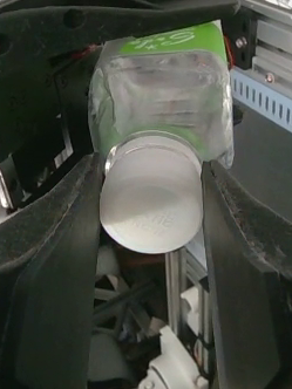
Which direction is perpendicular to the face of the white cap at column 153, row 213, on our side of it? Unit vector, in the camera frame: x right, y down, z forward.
[-0.12, 0.55, -0.83]

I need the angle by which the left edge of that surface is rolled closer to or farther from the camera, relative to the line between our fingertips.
farther from the camera by 6 degrees

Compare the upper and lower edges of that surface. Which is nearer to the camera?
the upper edge

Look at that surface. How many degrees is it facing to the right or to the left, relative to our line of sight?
to the left by 8 degrees

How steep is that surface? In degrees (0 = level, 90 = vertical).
53 degrees

